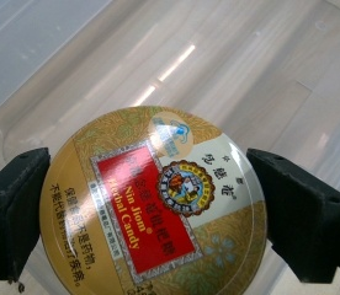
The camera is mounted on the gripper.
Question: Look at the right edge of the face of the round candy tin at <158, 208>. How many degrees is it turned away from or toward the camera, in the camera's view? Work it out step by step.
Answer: Normal (right, down, forward): (0.15, -0.35, -0.93)
Result: 6° away from the camera.

